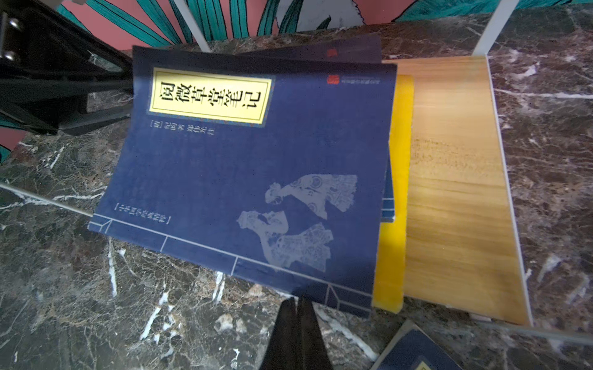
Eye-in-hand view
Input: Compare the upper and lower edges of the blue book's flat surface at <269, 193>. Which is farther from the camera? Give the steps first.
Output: Normal (right, down, forward): x=-0.22, y=-0.36, z=-0.90
Result: upper
